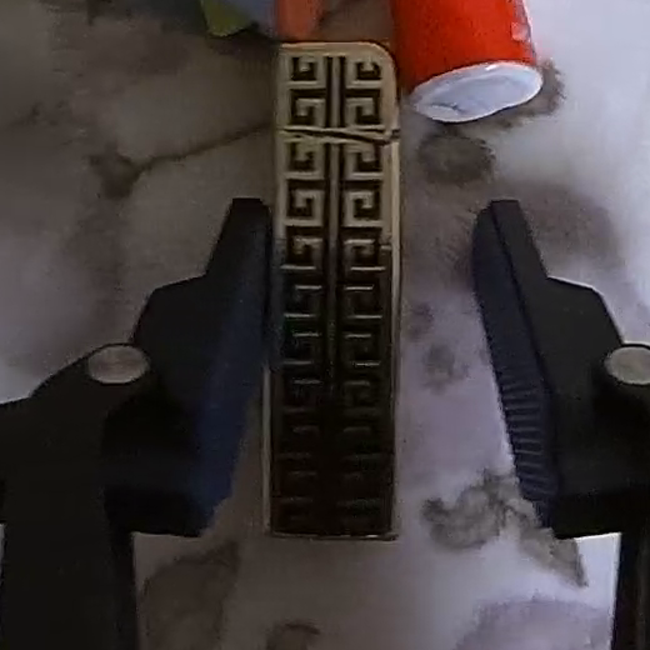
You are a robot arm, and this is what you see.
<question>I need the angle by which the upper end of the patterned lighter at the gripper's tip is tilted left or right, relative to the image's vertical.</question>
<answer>0 degrees</answer>
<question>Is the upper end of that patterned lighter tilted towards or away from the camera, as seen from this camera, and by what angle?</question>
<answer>towards by 3 degrees</answer>
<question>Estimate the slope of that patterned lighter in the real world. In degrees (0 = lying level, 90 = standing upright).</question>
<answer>4 degrees</answer>
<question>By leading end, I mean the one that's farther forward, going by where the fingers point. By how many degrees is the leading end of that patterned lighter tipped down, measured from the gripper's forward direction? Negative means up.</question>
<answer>-58</answer>
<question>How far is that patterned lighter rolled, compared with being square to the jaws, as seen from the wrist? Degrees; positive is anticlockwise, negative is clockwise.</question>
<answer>1</answer>
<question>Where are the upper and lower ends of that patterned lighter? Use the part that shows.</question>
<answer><330, 42> and <333, 538></answer>
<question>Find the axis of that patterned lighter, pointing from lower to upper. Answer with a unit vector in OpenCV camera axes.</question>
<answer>x=0.00, y=-1.00, z=-0.10</answer>
